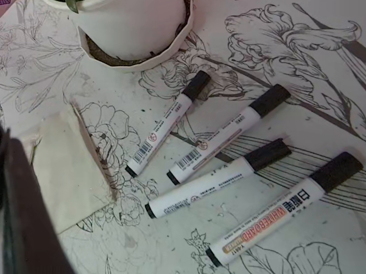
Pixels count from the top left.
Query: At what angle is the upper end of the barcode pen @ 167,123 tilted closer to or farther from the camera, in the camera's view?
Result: 8 deg farther
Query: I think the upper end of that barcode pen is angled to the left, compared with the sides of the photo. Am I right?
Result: no
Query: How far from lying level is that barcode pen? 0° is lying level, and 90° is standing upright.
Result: 0 deg
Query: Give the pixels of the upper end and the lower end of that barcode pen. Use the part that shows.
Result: 206,73 and 128,173
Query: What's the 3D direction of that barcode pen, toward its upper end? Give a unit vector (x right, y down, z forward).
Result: [0.62, -0.77, 0.13]
